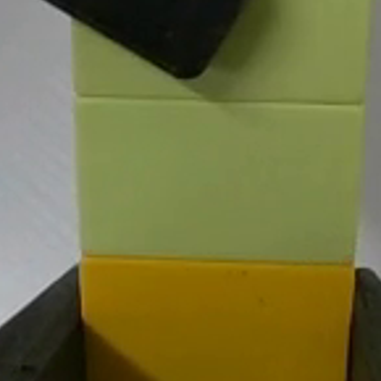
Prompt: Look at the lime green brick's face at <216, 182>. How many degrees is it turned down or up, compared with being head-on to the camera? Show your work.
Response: Normal (right, down, forward): (-0.11, 0.32, -0.94)
Result: 18° down

